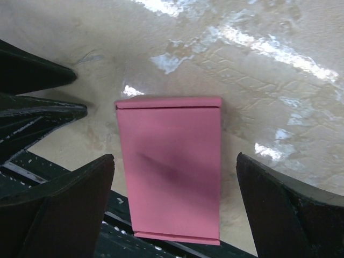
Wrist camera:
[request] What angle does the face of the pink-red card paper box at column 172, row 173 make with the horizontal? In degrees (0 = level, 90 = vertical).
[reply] 0 degrees
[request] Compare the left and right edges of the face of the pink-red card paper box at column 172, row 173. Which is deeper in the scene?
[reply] the left edge
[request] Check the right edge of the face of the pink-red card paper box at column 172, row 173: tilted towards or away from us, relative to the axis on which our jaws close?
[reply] towards us
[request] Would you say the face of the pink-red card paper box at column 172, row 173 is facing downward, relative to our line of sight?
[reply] yes
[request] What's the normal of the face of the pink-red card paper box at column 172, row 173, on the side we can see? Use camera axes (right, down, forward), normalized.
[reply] (-0.20, 0.27, -0.94)
